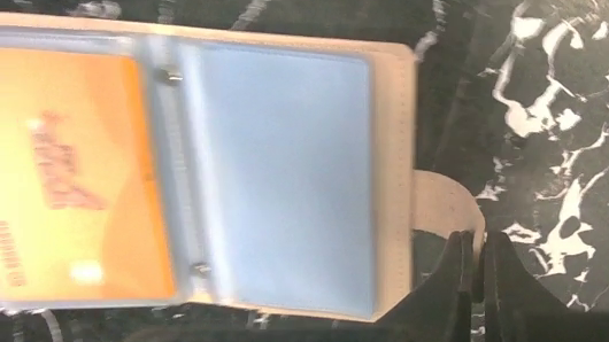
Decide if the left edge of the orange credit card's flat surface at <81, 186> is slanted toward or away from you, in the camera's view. away
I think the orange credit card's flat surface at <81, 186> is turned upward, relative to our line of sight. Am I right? no
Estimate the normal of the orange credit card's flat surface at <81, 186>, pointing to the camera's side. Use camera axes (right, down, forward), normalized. [-0.21, 0.37, -0.91]
